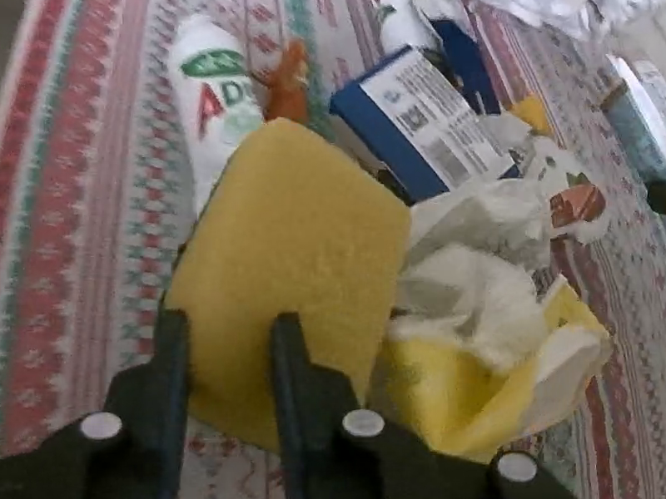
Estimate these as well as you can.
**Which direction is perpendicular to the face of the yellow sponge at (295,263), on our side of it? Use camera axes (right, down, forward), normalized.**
[0.57, -0.26, -0.78]

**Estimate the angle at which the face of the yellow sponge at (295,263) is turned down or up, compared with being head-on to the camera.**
16° up

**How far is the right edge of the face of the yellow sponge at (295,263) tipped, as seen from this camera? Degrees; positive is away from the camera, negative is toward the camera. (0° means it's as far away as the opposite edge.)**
32

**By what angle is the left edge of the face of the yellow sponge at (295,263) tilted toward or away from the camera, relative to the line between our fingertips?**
23° toward the camera

